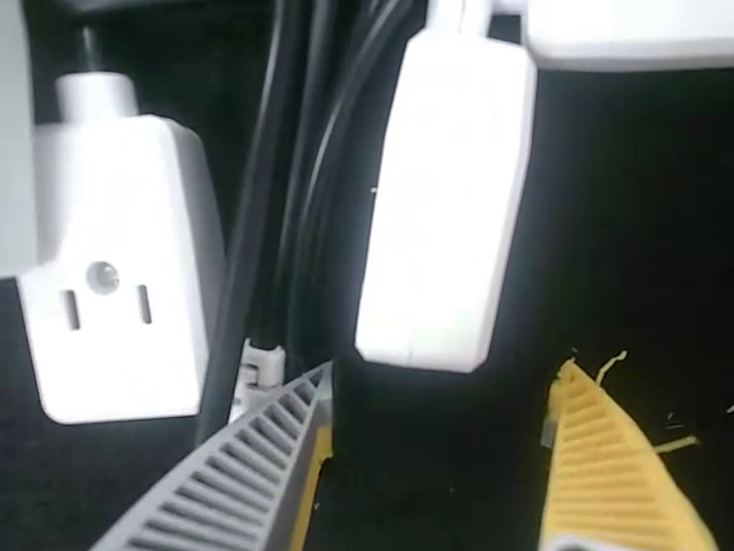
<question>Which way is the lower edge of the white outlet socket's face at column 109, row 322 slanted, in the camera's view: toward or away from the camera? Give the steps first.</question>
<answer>Normal (right, down, forward): x=-0.04, y=0.17, z=-0.98
Result: Away</answer>
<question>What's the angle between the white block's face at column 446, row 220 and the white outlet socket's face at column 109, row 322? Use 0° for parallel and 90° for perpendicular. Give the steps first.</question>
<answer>Normal (right, down, forward): x=-0.10, y=0.10, z=-0.99
Other normal: x=-0.04, y=0.17, z=-0.98
Result: 5 degrees</answer>
